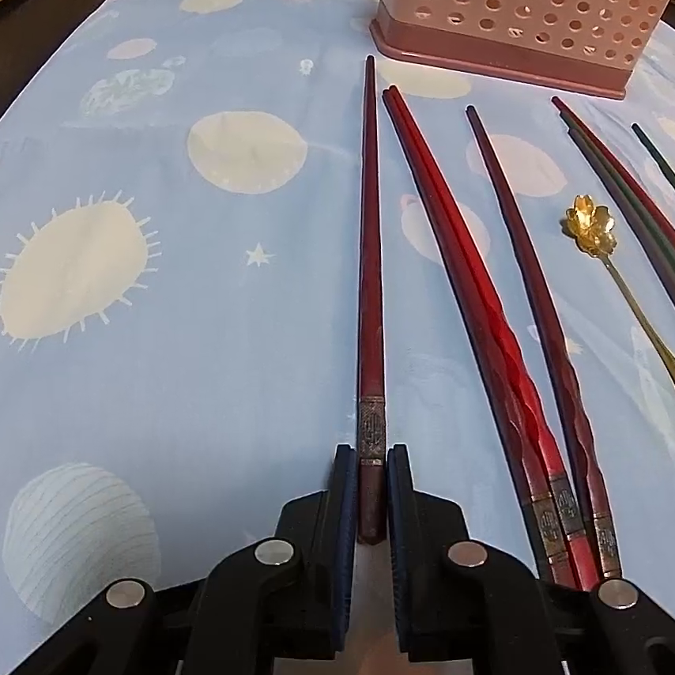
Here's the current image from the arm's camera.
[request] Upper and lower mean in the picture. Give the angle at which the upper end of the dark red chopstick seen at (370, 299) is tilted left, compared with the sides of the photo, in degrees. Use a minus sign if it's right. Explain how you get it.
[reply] Ends: upper (369, 56); lower (371, 543)
Result: 0
